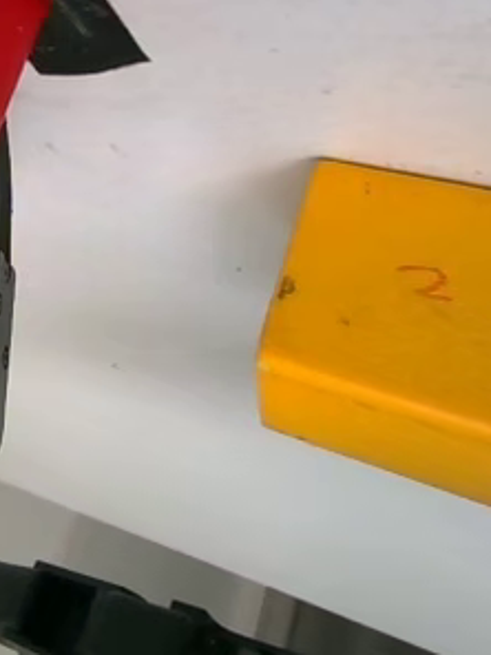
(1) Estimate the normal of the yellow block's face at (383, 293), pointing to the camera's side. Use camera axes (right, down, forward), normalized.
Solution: [-0.02, -0.38, -0.92]
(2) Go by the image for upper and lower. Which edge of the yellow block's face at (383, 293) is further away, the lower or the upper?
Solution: The upper edge.
